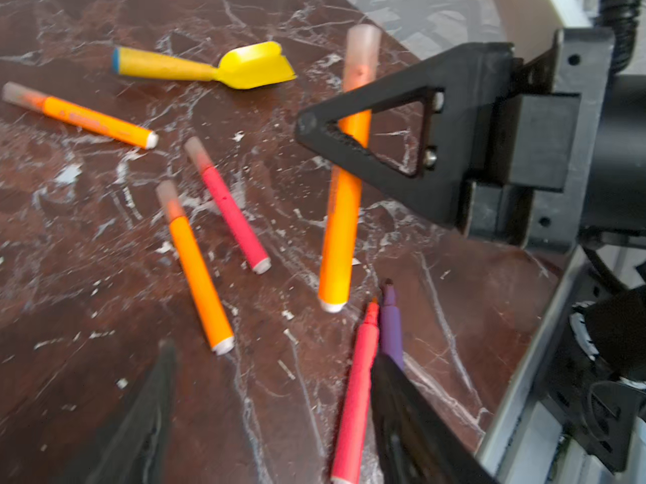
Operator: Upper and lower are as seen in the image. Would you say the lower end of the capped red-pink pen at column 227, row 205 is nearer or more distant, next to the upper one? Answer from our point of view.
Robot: nearer
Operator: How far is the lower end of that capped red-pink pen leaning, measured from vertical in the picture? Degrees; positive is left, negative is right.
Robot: -30
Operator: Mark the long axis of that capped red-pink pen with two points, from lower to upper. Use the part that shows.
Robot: column 264, row 271 and column 189, row 138
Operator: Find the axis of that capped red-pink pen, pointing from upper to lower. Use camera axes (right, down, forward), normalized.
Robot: [0.57, 0.79, -0.21]
